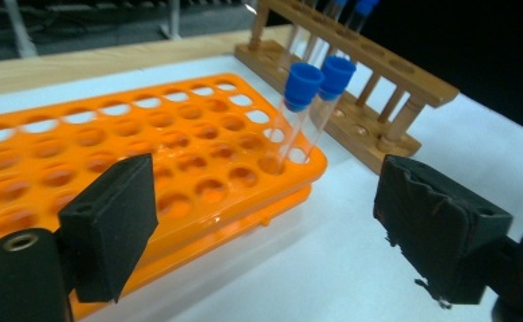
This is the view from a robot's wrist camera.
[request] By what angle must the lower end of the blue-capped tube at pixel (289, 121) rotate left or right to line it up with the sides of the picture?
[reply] Turn it right by 20°
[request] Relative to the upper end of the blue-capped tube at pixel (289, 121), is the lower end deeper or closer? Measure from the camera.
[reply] Deeper
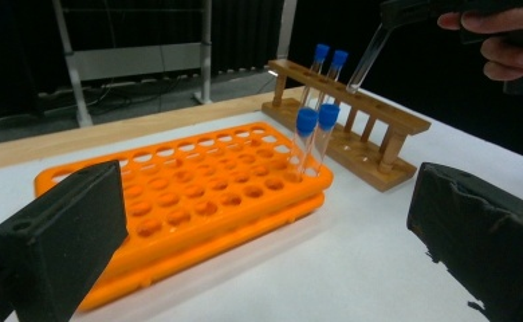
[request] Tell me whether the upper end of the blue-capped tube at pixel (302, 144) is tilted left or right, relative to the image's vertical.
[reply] Right
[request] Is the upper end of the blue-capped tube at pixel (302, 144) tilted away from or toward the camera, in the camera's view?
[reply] Toward
